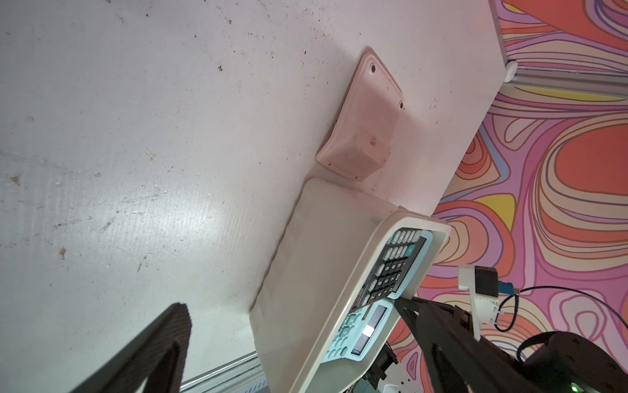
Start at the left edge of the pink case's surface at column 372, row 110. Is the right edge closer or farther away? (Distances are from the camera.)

Farther away.

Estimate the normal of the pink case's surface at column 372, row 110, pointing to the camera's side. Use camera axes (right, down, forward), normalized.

x=0.66, y=0.23, z=-0.72

